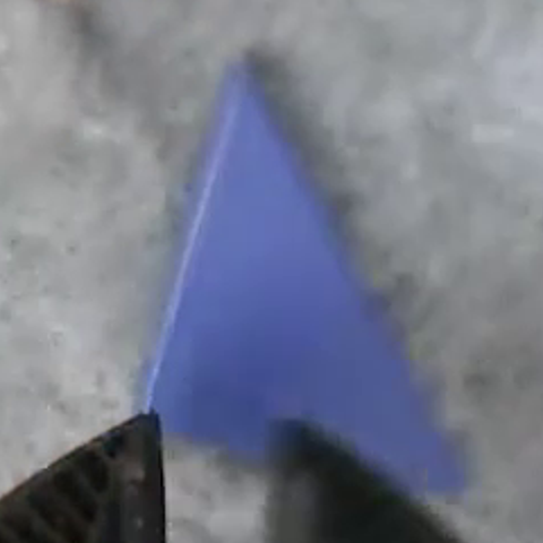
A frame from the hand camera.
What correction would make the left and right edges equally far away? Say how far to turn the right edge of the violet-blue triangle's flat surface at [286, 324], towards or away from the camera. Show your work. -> Normal (right, down, forward): (0.07, 0.44, -0.90)
Result: Turn it 6° towards the camera
